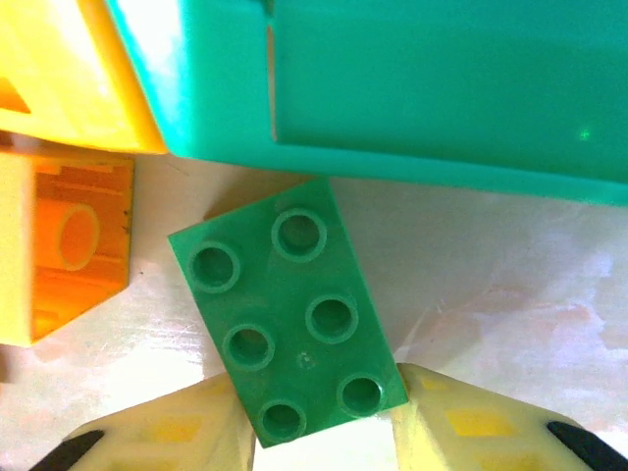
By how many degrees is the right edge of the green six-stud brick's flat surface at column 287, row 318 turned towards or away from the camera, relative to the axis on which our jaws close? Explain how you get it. Normal (right, down, forward): [0.00, 0.12, -0.99]
Line between the fingertips: [1.00, -0.03, -0.02]
Result: Away by 1 degree.
